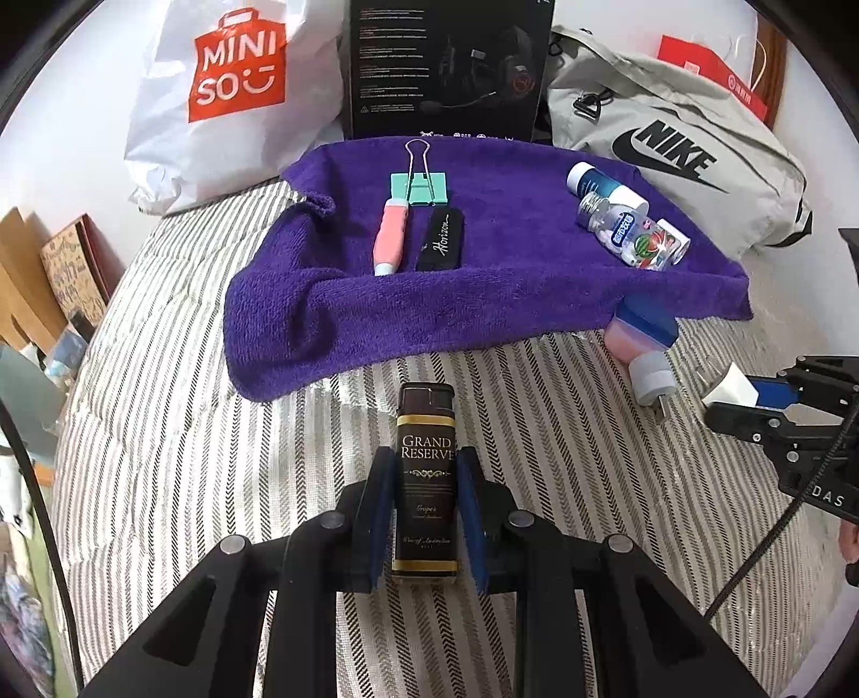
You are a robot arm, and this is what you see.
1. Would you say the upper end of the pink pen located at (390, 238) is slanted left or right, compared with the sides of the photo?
Right
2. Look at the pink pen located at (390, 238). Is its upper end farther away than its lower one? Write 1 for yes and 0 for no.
1
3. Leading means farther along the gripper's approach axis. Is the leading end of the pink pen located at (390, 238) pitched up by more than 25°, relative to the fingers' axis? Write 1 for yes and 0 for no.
1
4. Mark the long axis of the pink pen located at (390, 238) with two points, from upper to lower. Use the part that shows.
(398, 200) and (383, 276)
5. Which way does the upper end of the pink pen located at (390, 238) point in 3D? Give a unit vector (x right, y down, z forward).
(0.03, -0.82, 0.58)
